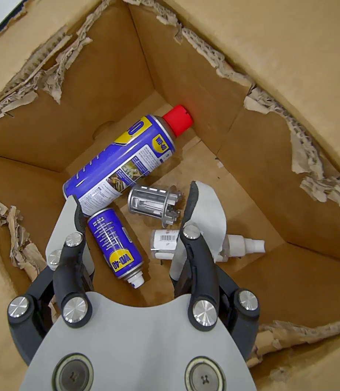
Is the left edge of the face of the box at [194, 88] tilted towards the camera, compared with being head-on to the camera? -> No.
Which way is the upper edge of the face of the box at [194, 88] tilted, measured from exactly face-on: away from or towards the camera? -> Towards.
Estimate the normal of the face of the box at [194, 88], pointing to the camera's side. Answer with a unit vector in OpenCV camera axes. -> x=-0.79, y=0.61, z=0.05
